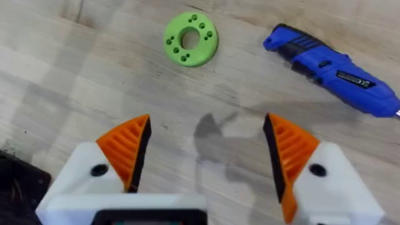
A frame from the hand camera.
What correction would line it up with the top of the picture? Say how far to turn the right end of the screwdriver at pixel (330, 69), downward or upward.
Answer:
Turn it upward by 34°
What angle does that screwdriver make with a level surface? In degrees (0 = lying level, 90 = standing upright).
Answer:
8°
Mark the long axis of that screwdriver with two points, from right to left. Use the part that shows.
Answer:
(399, 116) and (272, 30)
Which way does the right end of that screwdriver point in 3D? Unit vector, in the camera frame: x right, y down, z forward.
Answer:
[0.71, 0.64, -0.28]
